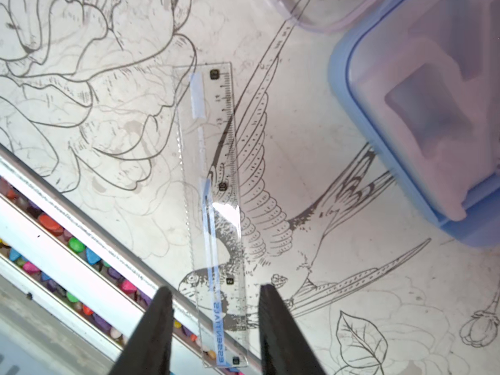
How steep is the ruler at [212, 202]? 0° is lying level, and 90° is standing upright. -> 0°.
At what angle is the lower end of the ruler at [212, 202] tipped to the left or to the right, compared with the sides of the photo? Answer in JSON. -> {"direction": "right", "degrees": 5}
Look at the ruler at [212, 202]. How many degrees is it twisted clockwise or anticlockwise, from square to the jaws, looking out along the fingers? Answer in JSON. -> {"direction": "anticlockwise", "degrees": 5}
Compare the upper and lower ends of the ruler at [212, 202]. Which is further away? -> Lower.
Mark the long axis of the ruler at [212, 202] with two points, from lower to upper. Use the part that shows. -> [225, 367] and [201, 64]
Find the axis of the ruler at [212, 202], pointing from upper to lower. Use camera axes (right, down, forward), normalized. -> x=0.04, y=0.92, z=0.40
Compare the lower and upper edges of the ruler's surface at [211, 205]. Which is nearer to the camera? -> Upper.
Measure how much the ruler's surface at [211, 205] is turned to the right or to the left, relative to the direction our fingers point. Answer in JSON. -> {"direction": "left", "degrees": 3}
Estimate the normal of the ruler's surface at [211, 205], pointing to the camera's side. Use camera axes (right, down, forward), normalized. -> x=0.05, y=0.40, z=-0.92
